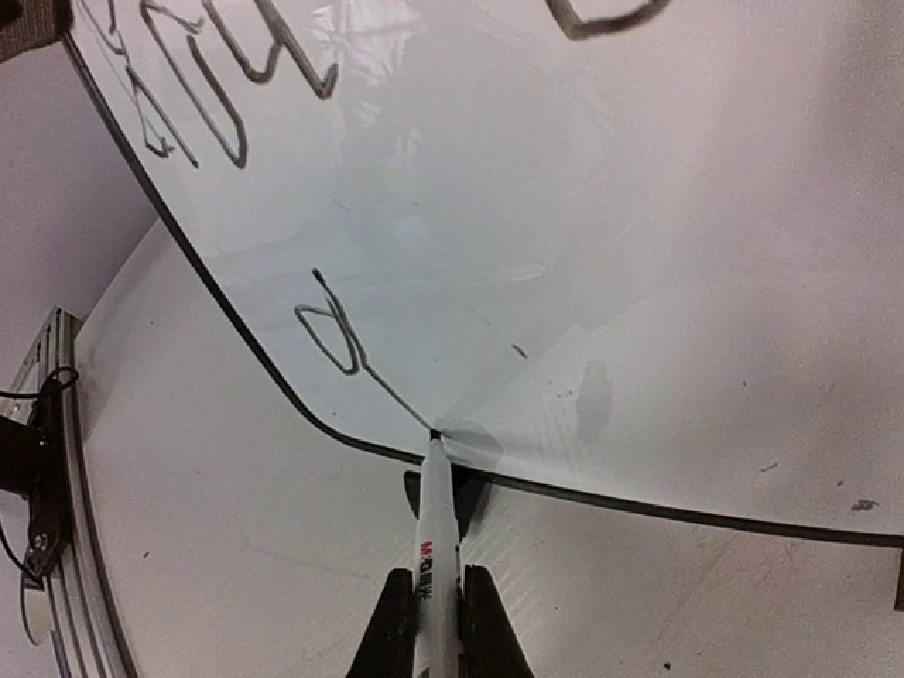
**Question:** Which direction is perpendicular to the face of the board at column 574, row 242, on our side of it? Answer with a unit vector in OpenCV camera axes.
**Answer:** x=-0.42, y=0.68, z=-0.60

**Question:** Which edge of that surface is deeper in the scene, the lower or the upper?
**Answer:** The lower edge

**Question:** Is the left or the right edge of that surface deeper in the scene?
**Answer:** The left edge

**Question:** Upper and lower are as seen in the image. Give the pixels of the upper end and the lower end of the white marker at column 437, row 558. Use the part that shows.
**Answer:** column 439, row 439 and column 435, row 677

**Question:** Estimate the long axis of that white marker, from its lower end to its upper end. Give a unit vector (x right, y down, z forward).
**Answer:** x=-0.02, y=-0.36, z=0.93

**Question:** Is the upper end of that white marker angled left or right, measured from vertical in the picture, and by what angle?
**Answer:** 1° right

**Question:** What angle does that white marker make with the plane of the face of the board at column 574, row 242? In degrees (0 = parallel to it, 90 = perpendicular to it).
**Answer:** 53°

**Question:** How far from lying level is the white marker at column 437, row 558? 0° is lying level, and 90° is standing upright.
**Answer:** 36°

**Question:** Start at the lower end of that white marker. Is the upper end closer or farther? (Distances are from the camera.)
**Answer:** Farther

